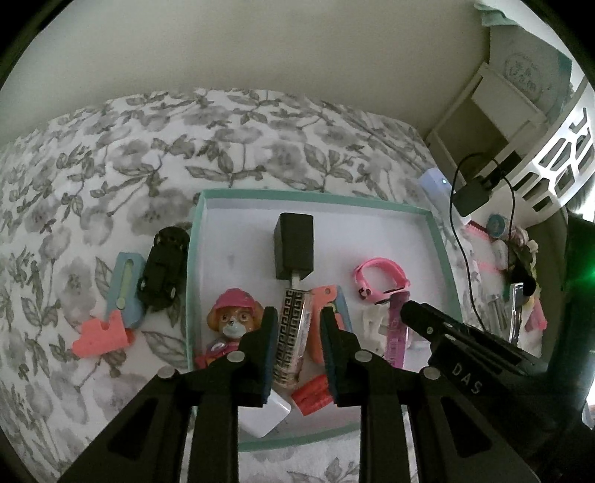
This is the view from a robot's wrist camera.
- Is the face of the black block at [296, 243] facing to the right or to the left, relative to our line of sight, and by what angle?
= 13° right.
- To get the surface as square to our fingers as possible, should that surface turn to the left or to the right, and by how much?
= Turn it 14° left.
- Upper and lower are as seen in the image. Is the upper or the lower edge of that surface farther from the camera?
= Upper.
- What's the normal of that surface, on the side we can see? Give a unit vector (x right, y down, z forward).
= x=0.21, y=-0.41, z=-0.89
